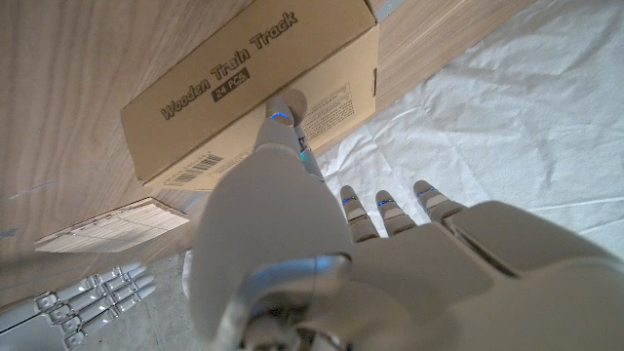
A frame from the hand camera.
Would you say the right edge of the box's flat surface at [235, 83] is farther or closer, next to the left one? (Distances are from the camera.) Closer
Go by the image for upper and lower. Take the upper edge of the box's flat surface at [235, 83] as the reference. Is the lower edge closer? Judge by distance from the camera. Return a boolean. True
